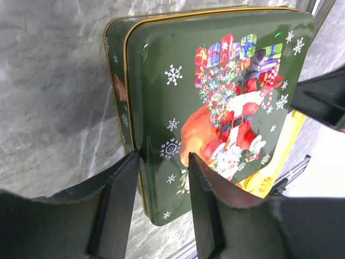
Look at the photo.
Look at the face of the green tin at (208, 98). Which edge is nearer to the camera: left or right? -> left
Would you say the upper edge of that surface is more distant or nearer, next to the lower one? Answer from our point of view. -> nearer
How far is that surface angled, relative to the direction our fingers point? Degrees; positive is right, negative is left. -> 36
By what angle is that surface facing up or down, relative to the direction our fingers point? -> 20° up
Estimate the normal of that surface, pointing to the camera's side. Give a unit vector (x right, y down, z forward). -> (0.55, 0.41, -0.72)
